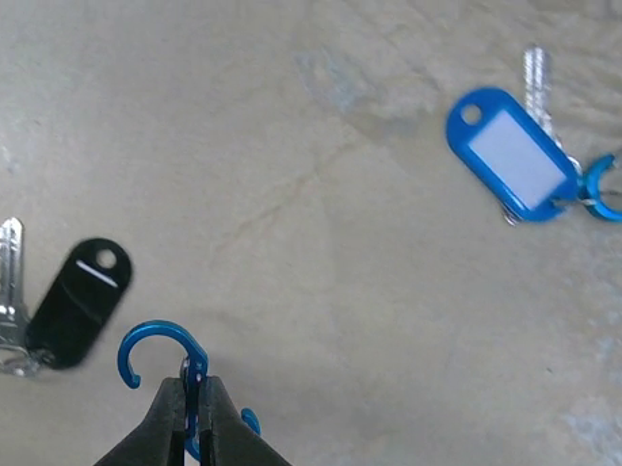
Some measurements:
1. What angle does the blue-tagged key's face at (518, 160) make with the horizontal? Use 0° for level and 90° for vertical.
3 degrees
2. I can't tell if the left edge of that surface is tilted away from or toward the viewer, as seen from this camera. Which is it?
toward the viewer
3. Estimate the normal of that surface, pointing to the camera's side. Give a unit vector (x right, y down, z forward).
x=0.14, y=0.05, z=-0.99
